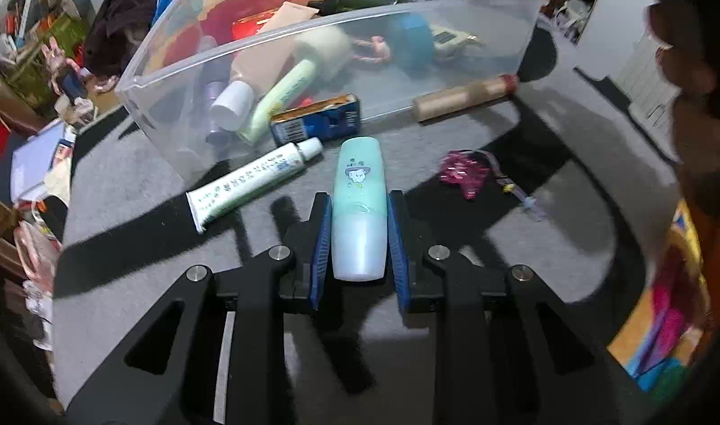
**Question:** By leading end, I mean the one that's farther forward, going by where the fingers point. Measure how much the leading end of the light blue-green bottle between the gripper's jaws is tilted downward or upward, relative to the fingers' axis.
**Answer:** 33 degrees up

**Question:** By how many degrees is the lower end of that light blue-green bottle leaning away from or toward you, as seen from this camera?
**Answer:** 27 degrees toward

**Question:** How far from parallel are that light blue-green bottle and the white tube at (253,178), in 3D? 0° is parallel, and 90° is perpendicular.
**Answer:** 57 degrees

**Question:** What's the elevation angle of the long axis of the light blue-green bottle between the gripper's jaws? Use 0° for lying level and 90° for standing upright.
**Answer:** 0 degrees

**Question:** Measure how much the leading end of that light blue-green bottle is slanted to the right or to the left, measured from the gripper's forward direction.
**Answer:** 0 degrees

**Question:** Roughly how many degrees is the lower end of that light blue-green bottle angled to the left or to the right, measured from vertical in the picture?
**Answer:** 0 degrees

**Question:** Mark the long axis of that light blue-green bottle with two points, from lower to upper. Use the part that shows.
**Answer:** (358,281) and (359,137)

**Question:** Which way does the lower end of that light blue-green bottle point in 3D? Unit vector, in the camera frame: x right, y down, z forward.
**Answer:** (0.00, 0.91, -0.41)

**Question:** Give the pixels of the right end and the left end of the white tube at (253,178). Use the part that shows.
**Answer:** (320,141) and (188,215)

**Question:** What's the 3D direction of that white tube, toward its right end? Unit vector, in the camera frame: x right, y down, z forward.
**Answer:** (0.84, -0.53, 0.14)

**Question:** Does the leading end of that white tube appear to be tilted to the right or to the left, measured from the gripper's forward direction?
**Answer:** Right

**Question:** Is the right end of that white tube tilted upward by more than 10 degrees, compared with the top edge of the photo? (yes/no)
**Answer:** Yes

